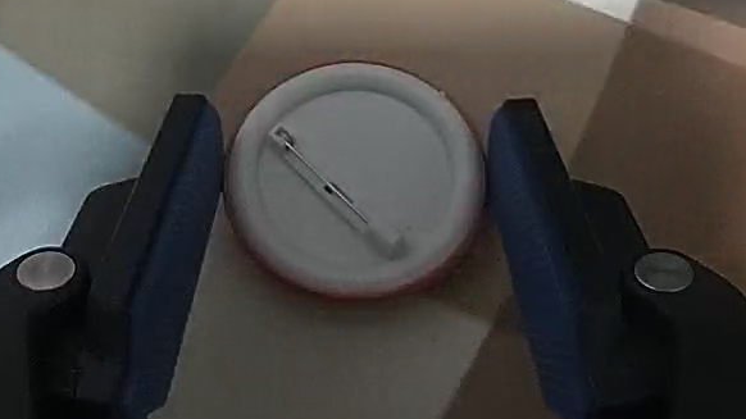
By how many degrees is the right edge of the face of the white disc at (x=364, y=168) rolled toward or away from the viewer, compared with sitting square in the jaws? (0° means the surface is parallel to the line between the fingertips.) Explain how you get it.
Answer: Normal (right, down, forward): x=-0.02, y=-0.27, z=-0.96
Line between the fingertips: x=1.00, y=0.00, z=0.02
Result: Toward by 3°
